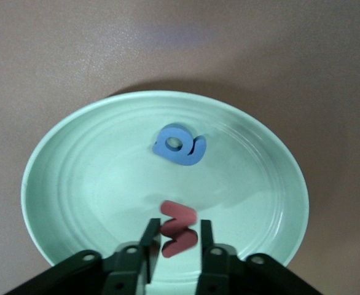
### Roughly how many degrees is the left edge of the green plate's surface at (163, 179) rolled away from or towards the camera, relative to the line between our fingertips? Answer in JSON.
{"direction": "away", "degrees": 2}

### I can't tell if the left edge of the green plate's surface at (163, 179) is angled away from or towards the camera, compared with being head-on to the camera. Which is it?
Away.

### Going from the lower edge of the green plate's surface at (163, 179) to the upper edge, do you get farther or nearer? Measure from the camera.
Nearer.

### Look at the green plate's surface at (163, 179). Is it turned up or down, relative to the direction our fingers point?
Down.

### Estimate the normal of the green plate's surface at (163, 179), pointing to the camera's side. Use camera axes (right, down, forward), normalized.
x=-0.08, y=0.42, z=-0.90

